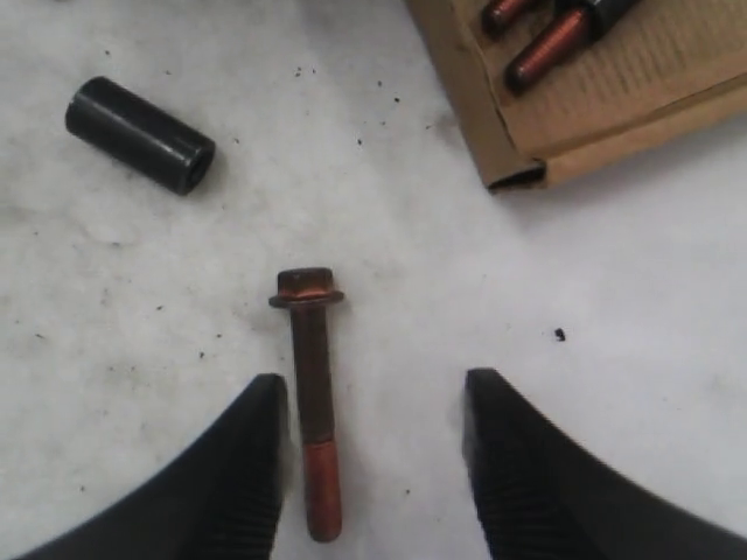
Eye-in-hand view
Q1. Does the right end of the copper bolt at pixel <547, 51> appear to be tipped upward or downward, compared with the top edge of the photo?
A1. Upward.

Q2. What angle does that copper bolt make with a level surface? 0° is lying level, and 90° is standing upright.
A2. 3 deg.

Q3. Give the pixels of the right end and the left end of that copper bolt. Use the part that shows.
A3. <593, 16> and <505, 85>

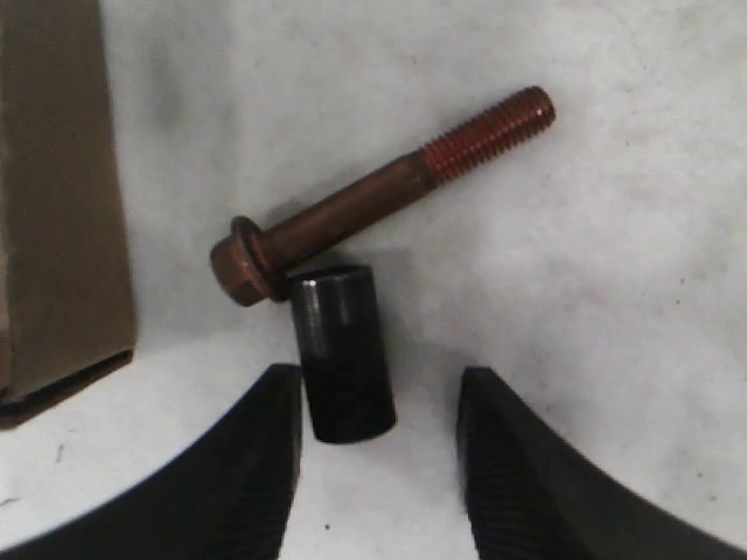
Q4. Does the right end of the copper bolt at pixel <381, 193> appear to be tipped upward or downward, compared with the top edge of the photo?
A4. Upward.

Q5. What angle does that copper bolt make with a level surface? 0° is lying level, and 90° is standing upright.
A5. 6 deg.

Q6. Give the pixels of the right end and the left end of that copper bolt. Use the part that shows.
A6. <550, 100> and <219, 282>

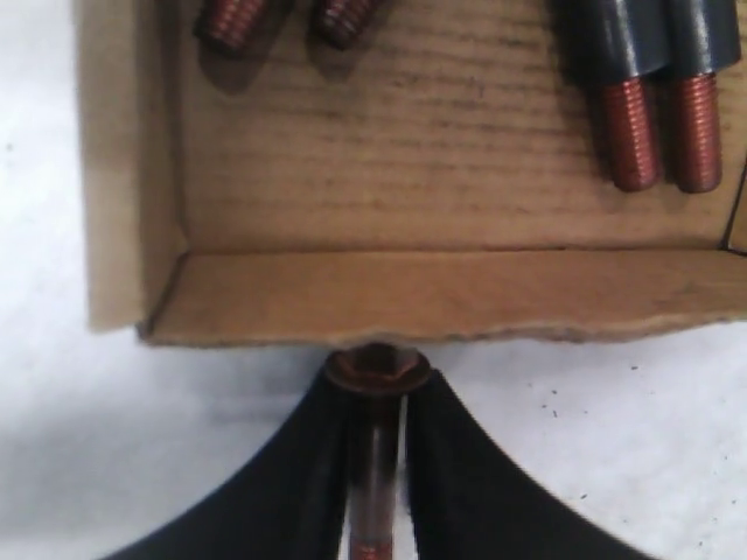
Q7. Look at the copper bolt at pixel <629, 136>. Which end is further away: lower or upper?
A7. The lower end.

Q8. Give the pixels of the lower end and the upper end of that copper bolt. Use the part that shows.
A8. <636, 191> and <622, 81>

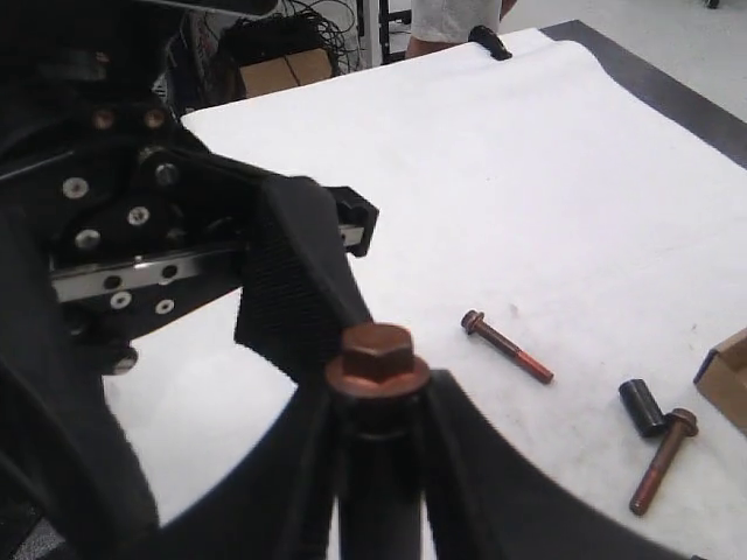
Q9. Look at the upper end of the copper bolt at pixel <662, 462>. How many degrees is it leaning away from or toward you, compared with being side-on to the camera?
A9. Away from me by 27 deg.

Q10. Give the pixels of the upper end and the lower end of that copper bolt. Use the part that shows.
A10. <689, 411> and <634, 513>

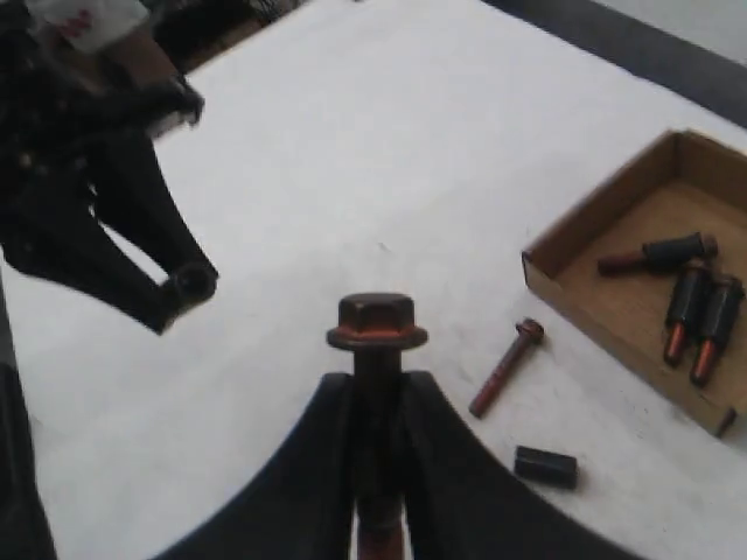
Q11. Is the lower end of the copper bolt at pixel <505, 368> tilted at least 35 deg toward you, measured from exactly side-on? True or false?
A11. False.

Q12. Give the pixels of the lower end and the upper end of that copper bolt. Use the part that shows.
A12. <473, 415> and <536, 321>

